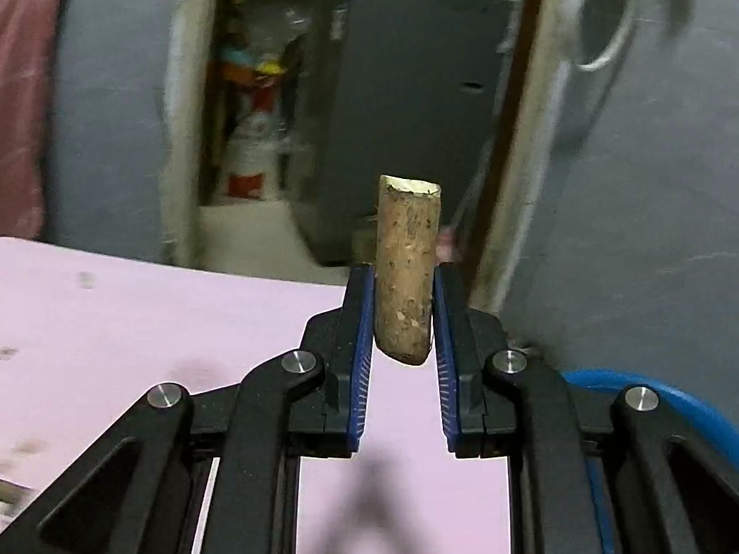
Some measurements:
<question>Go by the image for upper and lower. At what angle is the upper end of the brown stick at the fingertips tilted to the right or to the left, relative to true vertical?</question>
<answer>Left by 10°</answer>
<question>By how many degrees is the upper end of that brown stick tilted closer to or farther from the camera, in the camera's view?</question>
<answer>Farther by 3°</answer>
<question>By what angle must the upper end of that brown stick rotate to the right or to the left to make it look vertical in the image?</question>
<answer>Turn it left by 4°</answer>
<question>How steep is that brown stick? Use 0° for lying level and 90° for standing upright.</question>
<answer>58°</answer>
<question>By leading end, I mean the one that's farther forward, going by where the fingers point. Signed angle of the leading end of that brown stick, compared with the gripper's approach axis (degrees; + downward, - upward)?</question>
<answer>-58</answer>
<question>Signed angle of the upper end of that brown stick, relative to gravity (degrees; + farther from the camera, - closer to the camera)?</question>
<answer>31</answer>
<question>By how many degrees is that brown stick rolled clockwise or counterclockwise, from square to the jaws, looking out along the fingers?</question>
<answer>CW by 5°</answer>
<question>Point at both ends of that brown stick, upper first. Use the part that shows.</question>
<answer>(411, 176) and (398, 364)</answer>
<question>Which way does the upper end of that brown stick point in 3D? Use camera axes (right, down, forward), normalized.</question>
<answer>x=0.08, y=-1.00, z=0.03</answer>
